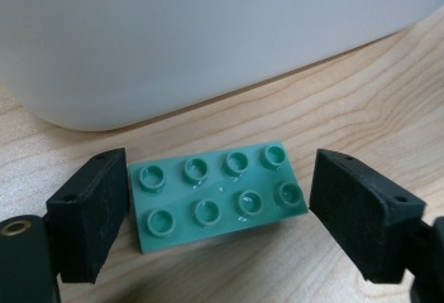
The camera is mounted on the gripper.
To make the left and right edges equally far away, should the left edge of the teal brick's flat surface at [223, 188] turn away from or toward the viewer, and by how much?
Turn it away from the viewer by 17°.

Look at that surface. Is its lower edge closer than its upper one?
Yes.

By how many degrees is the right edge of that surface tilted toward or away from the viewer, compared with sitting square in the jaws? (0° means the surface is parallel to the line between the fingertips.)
Away by 11°.

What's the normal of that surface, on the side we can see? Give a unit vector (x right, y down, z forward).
x=0.27, y=-0.39, z=-0.88

